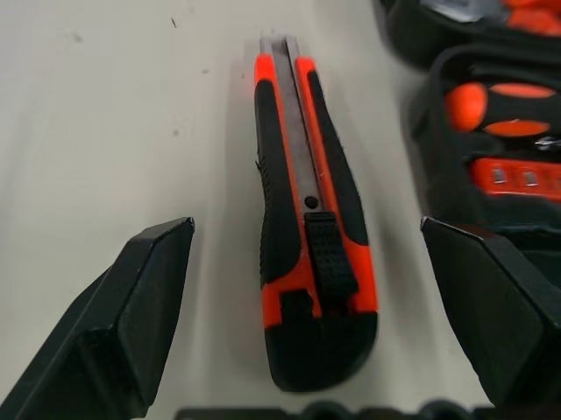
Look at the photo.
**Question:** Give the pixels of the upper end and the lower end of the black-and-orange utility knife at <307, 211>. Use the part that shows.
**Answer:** <279, 36> and <335, 388>

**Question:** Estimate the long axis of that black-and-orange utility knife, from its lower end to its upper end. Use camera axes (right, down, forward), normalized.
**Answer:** [-0.10, -0.86, 0.50]

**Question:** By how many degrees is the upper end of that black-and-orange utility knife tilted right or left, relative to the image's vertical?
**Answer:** 9 deg left

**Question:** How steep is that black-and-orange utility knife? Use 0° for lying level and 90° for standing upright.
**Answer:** 4 deg

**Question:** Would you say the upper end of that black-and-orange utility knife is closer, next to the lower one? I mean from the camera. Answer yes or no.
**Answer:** No

